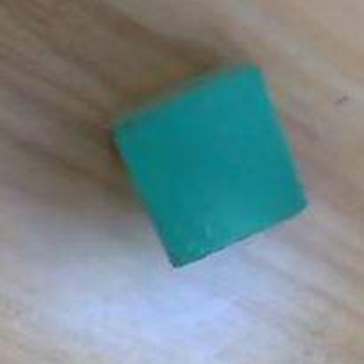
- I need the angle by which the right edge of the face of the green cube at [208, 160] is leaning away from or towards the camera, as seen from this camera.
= Away by 7 degrees
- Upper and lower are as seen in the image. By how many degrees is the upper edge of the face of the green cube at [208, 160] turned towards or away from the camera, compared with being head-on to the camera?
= Towards by 8 degrees
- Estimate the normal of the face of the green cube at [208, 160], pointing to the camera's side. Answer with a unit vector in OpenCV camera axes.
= x=0.09, y=0.16, z=-0.98
